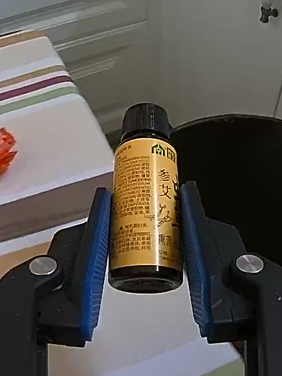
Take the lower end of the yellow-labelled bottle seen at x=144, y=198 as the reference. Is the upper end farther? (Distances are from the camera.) Yes
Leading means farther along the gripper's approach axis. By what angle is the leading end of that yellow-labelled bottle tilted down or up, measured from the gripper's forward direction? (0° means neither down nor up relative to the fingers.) Up by 29°
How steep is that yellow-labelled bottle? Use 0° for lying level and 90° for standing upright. 5°
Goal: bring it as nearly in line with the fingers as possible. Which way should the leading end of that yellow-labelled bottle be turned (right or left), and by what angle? 0°
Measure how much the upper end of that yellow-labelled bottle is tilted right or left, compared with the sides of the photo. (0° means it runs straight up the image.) Left by 1°
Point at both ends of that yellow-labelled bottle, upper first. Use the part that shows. x=143, y=103 and x=145, y=293
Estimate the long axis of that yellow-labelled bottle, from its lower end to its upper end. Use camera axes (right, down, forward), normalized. (-0.01, -0.84, 0.55)
